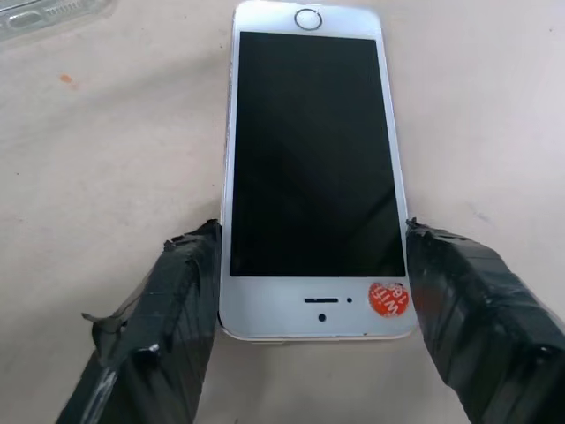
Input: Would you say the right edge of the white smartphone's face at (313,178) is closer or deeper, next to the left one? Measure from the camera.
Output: deeper
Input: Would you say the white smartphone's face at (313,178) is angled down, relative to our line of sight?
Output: nope
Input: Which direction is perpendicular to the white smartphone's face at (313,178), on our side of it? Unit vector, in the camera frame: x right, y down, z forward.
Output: (0.10, -0.34, -0.94)
